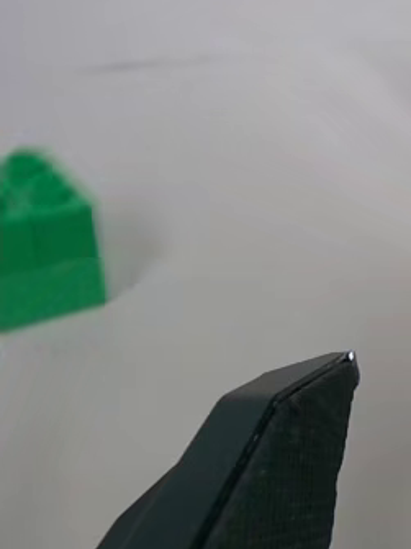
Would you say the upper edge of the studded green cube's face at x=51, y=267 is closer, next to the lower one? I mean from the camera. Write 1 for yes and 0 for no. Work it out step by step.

Normal (right, down, forward): [0.40, 0.51, -0.76]
Result: 1

